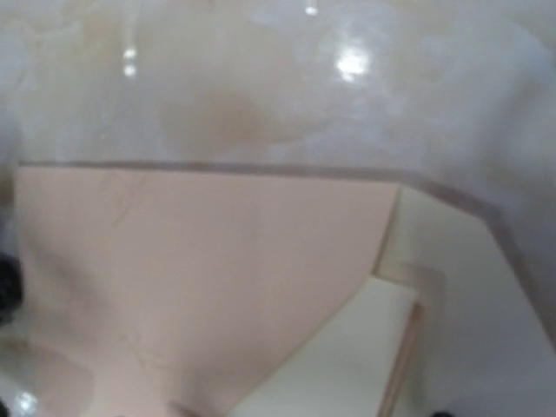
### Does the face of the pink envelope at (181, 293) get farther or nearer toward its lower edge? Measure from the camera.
farther

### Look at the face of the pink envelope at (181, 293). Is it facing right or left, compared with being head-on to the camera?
left

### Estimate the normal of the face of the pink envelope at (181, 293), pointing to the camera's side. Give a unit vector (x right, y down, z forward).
(-0.29, 0.13, -0.95)

